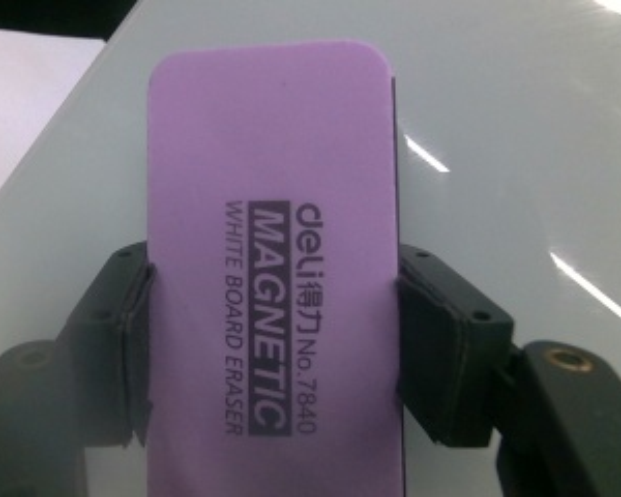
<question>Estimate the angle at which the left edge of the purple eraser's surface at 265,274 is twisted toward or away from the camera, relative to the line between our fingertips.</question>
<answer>7° away.</answer>
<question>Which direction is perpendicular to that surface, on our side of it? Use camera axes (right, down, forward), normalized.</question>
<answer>[0.07, -0.03, -1.00]</answer>
